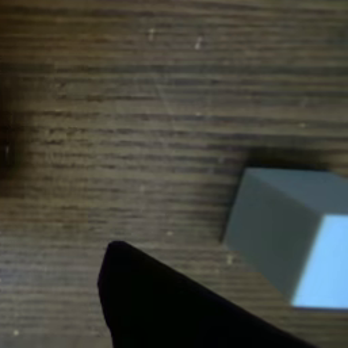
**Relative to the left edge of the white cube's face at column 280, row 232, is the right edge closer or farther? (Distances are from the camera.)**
Closer.

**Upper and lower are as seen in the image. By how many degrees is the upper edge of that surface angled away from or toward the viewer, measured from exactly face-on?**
0 degrees.

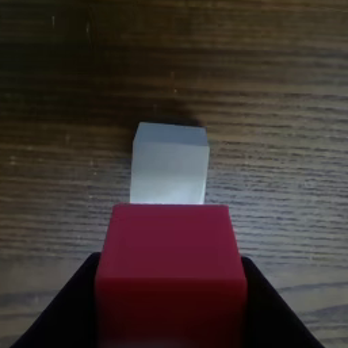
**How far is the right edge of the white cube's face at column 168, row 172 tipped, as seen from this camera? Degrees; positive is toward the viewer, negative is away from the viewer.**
0

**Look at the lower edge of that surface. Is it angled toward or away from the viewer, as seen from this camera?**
Away.

